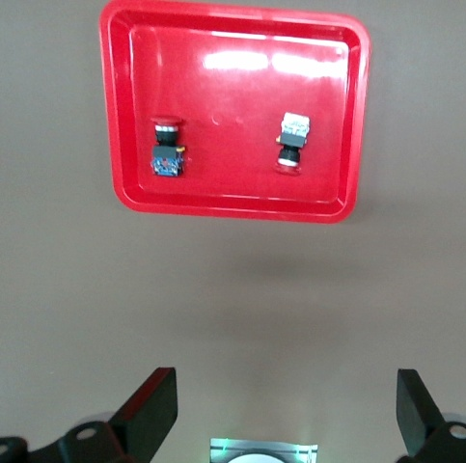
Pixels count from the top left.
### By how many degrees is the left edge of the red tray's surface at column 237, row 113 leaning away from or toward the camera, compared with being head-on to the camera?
away by 10 degrees

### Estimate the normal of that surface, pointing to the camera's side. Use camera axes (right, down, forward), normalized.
(-0.18, 0.29, -0.94)

